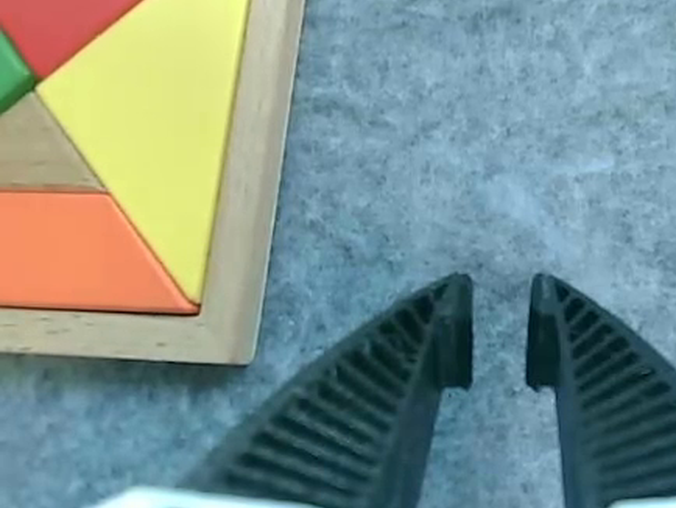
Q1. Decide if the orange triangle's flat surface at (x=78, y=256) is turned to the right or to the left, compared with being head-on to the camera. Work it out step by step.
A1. Normal (right, down, forward): (-0.32, -0.15, -0.93)
Result: Left

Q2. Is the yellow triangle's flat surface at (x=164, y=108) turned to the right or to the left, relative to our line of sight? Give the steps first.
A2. Normal (right, down, forward): (-0.31, -0.17, -0.94)
Result: Left

